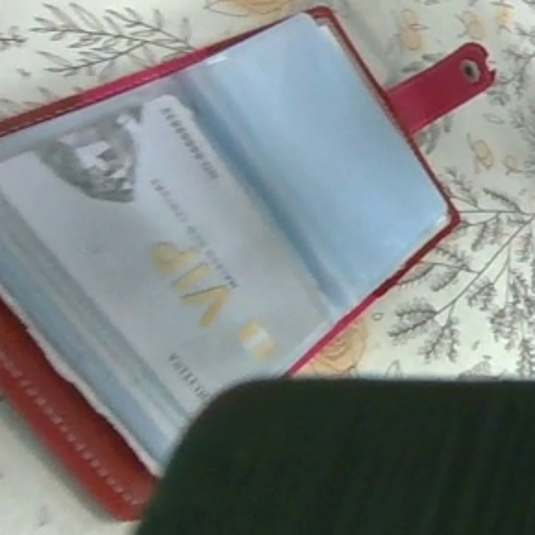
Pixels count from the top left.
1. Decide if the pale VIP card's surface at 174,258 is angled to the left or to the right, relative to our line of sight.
right
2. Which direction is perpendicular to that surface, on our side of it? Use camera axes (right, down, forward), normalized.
(0.60, -0.22, -0.77)
